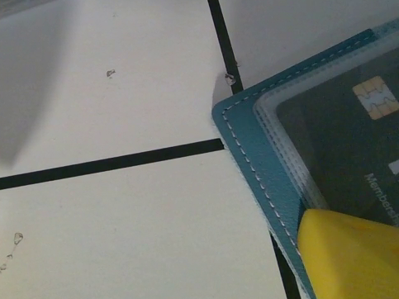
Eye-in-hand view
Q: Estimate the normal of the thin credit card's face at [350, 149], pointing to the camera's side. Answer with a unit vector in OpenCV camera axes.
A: x=0.08, y=-0.12, z=-0.99
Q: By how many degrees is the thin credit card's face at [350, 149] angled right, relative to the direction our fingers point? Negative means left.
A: -8
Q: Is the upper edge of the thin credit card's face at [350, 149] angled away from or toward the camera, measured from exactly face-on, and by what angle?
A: 9° away
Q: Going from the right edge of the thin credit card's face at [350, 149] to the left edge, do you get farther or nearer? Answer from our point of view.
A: nearer
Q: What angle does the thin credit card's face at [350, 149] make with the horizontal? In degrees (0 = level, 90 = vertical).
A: 3°
